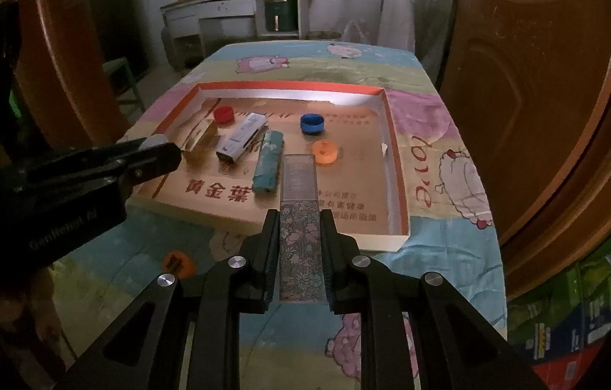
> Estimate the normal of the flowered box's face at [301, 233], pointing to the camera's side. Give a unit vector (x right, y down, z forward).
x=0.01, y=-0.48, z=-0.87
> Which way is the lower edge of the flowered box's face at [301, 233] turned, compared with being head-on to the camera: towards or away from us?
Towards.
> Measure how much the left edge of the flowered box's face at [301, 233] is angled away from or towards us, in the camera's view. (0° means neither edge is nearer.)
0°.
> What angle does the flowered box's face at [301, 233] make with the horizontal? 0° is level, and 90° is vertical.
7°.
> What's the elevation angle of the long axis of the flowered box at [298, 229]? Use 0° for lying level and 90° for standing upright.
7°.
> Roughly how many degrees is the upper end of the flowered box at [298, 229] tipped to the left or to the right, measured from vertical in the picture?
Left by 1°.
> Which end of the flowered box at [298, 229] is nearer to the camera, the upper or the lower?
Lower.
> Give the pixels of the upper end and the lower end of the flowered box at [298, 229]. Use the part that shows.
[297, 154] and [300, 304]
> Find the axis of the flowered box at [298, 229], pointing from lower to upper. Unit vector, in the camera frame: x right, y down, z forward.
x=-0.03, y=-0.87, z=0.49
